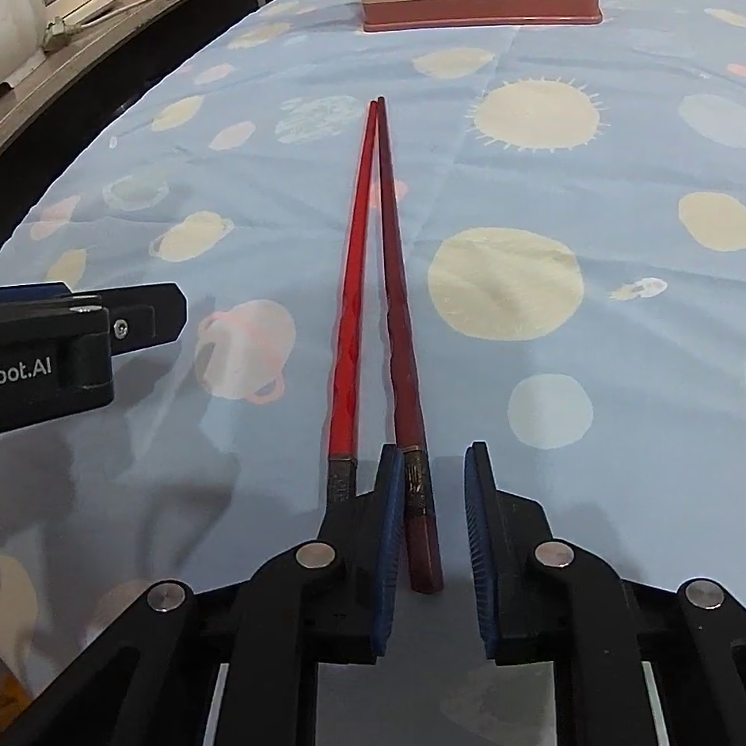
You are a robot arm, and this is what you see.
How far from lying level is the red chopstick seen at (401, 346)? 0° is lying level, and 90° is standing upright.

1 deg

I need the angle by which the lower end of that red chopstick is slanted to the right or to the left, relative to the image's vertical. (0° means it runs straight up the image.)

6 deg right

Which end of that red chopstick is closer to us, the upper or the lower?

lower

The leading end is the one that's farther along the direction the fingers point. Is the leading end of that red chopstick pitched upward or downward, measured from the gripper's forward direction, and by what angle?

40 deg up

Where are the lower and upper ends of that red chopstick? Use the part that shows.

(429, 593) and (380, 98)

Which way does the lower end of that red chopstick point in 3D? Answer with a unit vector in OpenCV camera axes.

[0.05, 0.85, -0.53]

